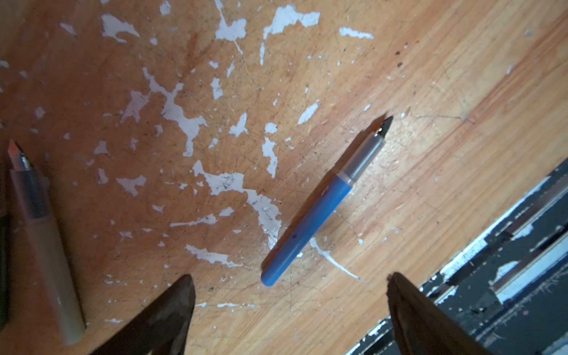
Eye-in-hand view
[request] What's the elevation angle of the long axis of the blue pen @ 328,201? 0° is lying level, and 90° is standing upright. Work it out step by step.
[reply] Ends: upper 393,117; lower 264,284
Axis, lower to upper (right, down, forward): x=0.60, y=-0.78, z=-0.18
Up: x=0.02, y=0.23, z=-0.97
Result: 0 degrees
